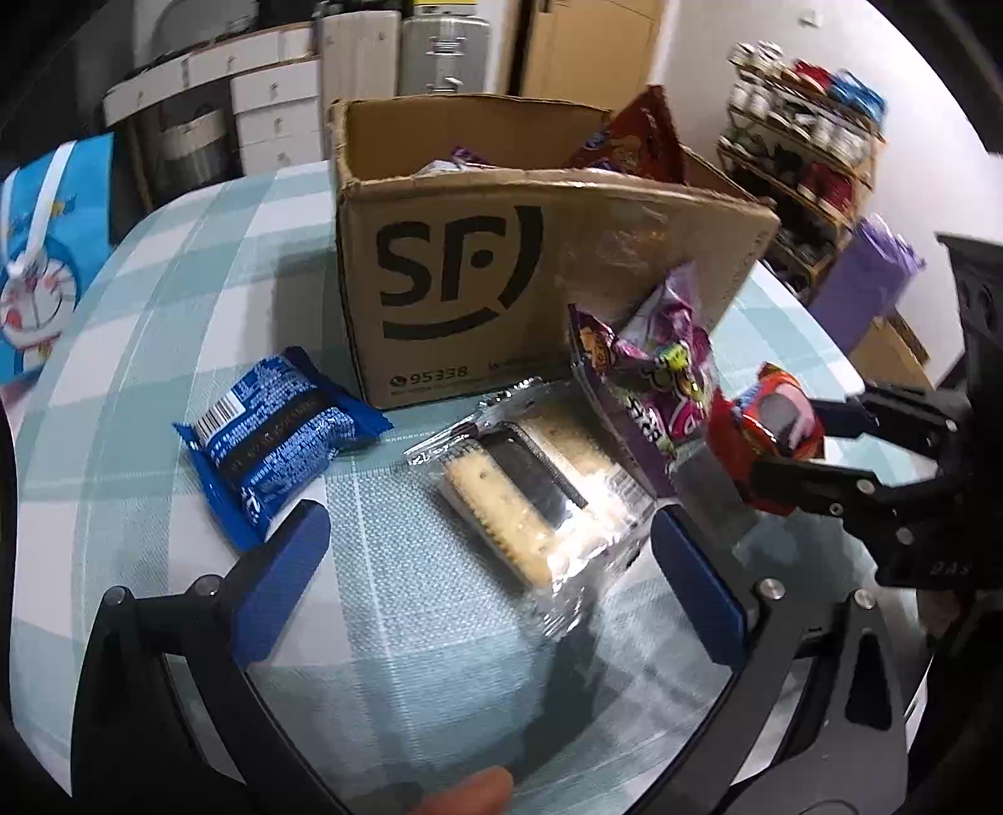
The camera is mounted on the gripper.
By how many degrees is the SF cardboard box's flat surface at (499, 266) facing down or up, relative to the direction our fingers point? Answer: down by 40 deg
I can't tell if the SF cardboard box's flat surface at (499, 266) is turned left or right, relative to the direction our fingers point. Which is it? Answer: right
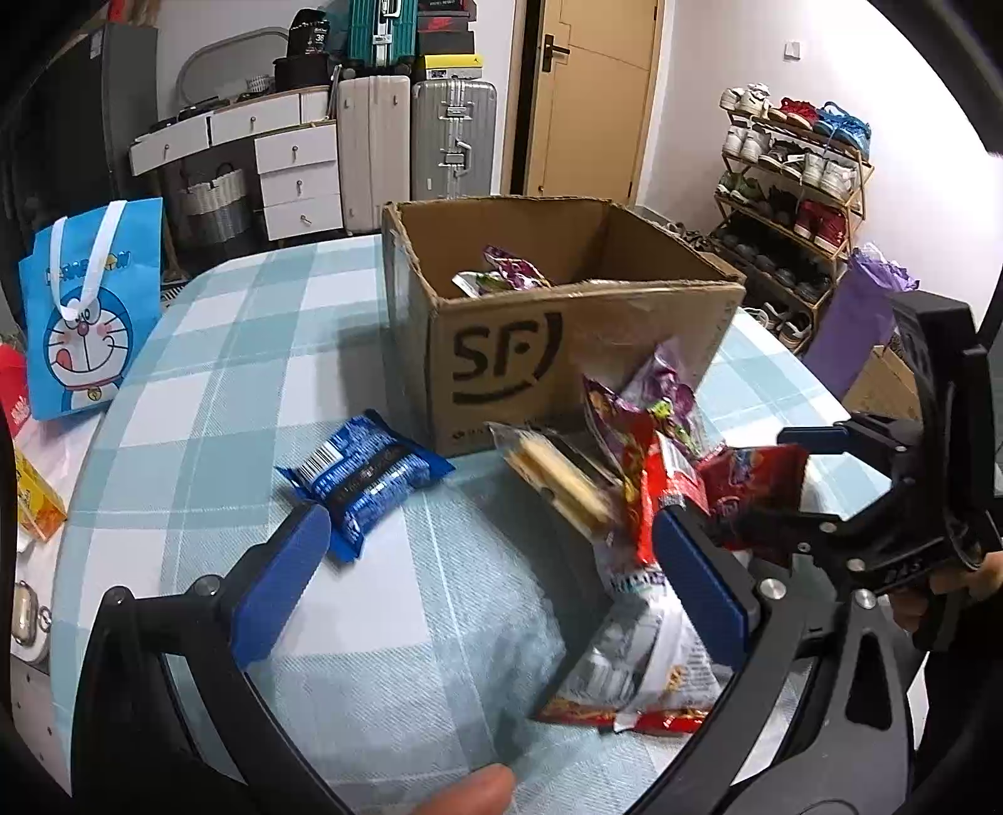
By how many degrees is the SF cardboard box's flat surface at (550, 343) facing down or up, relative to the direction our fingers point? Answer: down by 30 deg
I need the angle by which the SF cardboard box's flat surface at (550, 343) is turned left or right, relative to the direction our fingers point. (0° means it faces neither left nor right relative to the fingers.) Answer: right by 21 deg
